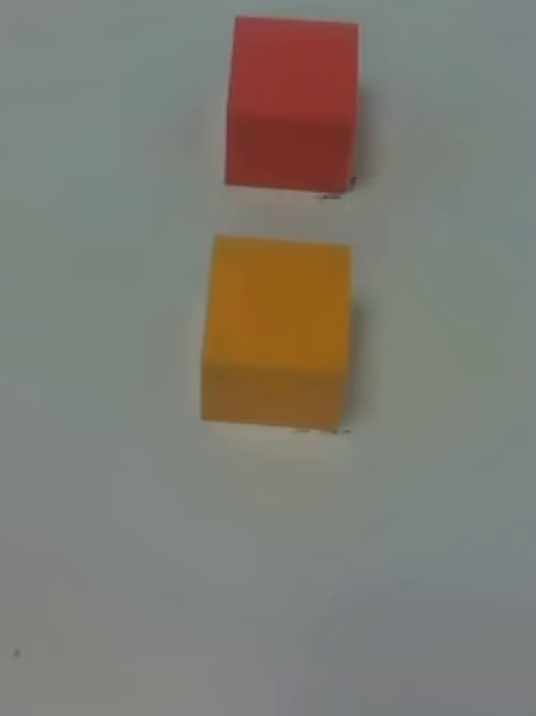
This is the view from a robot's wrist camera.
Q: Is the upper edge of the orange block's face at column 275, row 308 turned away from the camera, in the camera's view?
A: Yes
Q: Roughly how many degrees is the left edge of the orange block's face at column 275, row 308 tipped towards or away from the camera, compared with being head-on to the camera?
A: Towards the camera by 4 deg
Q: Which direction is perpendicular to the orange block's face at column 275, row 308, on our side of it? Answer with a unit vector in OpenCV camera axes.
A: (0.05, -0.41, -0.91)
